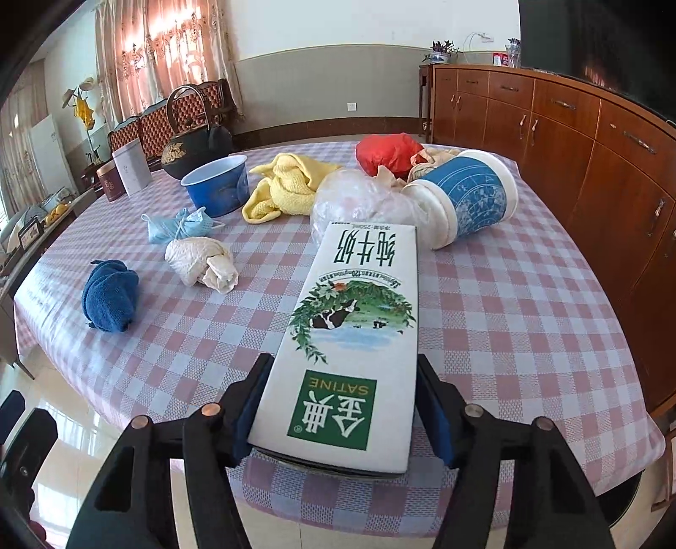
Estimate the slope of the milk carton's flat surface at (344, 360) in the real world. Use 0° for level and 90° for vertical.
1 deg.
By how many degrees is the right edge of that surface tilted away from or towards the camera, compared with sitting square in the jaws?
Towards the camera by 4 deg.
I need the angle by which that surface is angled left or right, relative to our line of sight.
Left by 4 deg.
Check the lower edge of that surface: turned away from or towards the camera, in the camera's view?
Towards the camera.
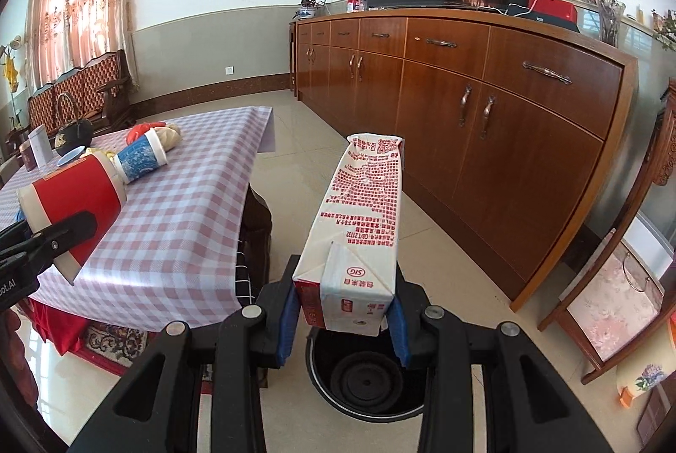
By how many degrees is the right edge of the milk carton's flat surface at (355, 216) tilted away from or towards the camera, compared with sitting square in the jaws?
Towards the camera by 5 deg.
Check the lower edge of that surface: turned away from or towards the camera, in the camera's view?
Towards the camera.
